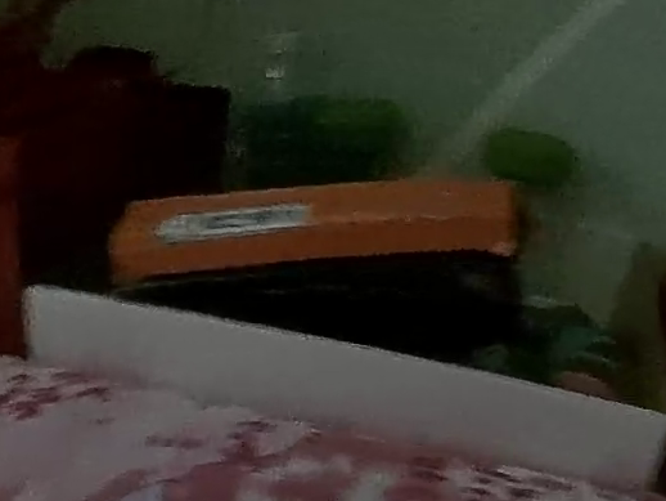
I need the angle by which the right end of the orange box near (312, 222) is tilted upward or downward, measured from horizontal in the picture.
upward by 5°
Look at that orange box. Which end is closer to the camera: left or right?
the right end
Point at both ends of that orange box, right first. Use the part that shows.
(519, 212) and (110, 249)
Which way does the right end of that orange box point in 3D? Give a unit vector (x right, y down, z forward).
(0.96, -0.04, -0.27)
